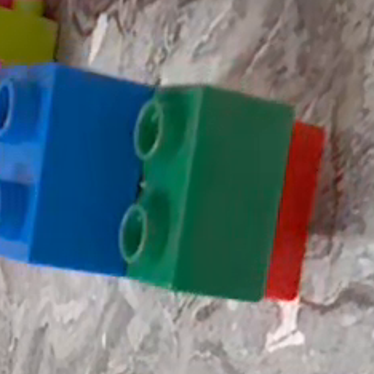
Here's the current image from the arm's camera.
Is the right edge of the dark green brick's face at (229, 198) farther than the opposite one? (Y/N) Y
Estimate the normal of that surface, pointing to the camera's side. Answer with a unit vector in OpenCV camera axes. x=0.57, y=0.11, z=-0.81
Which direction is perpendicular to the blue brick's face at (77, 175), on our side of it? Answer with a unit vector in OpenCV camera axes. x=0.44, y=0.14, z=-0.89
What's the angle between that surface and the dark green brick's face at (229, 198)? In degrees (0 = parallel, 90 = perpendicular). 9°.
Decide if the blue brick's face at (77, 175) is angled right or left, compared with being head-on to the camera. Right.
